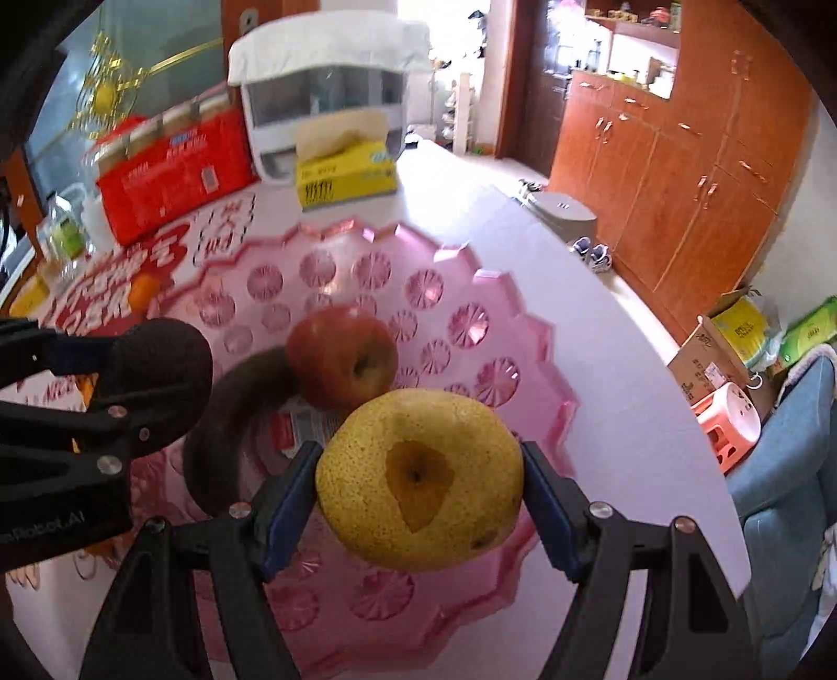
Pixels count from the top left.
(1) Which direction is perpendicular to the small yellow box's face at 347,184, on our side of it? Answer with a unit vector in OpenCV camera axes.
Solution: (0.35, 0.73, -0.59)
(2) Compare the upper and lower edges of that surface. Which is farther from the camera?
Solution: lower
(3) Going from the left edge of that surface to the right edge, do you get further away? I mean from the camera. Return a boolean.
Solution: true
